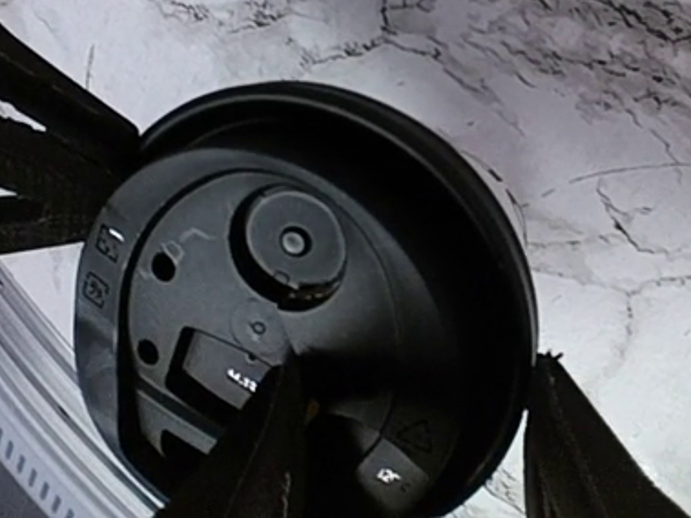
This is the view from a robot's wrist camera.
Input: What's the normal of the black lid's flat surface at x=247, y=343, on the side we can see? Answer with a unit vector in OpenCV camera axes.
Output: (-0.33, 0.23, -0.92)
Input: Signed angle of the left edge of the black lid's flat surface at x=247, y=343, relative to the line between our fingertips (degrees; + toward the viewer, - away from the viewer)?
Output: -14
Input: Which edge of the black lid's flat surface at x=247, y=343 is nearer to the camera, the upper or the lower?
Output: Upper.
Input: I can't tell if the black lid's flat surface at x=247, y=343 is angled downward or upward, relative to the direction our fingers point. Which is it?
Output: Up.
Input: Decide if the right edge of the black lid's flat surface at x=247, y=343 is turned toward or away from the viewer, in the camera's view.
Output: Toward.
